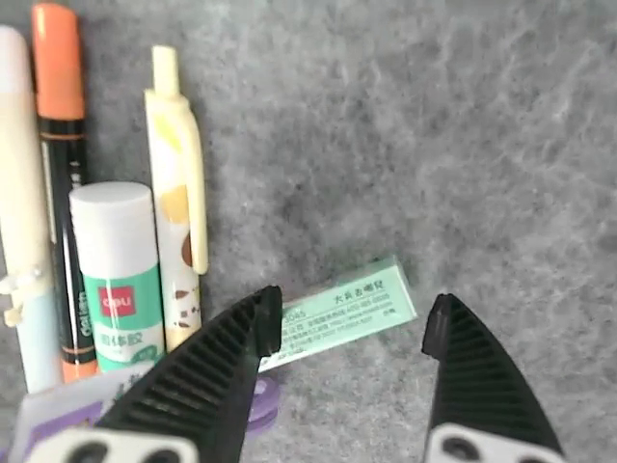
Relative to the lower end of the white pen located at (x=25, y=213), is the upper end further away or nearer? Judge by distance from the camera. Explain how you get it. Ends: upper (x=13, y=26); lower (x=41, y=390)
Axis, lower to upper (right, down, forward): x=0.15, y=-0.92, z=-0.35
Result: Nearer
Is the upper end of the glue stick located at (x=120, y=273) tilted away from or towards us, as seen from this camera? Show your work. Ends: upper (x=110, y=181); lower (x=130, y=366)
Axis, lower to upper (right, down, forward): x=0.03, y=-0.95, z=-0.30
Result: Towards
